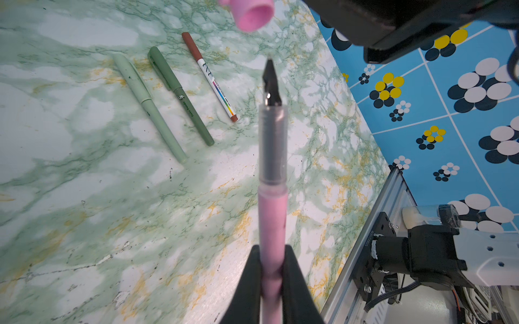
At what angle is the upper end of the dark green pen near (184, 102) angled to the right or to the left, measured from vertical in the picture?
To the left by 33 deg.
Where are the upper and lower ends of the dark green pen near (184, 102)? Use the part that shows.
(149, 48) and (212, 144)
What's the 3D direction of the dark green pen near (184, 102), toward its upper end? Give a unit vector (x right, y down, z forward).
x=-0.56, y=-0.82, z=-0.12
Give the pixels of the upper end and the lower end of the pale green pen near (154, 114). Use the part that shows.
(117, 53) and (184, 162)
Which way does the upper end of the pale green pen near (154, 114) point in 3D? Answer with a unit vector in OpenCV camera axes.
x=-0.52, y=-0.85, z=-0.12
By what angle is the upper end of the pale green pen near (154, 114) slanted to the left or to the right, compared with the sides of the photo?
To the left by 31 deg.
